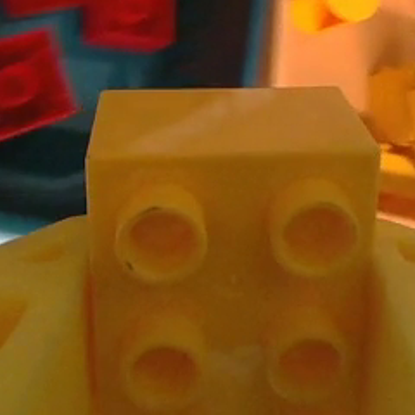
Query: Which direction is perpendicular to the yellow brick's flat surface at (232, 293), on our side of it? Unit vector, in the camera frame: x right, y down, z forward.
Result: [0.06, 0.46, -0.89]
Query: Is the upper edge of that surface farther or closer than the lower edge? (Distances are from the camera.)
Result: closer
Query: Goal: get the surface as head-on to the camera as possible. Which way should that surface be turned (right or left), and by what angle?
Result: turn it left by 7 degrees
